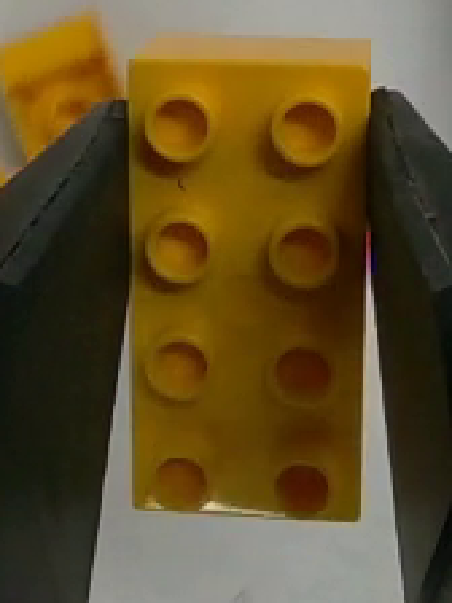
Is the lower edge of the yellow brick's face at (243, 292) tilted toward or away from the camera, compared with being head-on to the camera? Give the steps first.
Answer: Normal (right, down, forward): [-0.09, 0.35, -0.93]
Result: away
